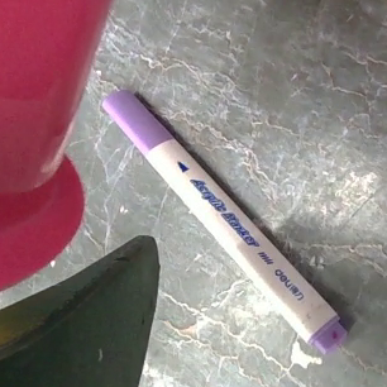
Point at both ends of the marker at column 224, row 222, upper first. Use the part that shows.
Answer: column 111, row 93 and column 336, row 347
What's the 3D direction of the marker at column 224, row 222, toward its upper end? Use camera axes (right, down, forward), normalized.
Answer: (-0.58, -0.67, 0.47)
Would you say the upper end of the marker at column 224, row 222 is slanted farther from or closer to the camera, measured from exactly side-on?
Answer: Farther from the camera
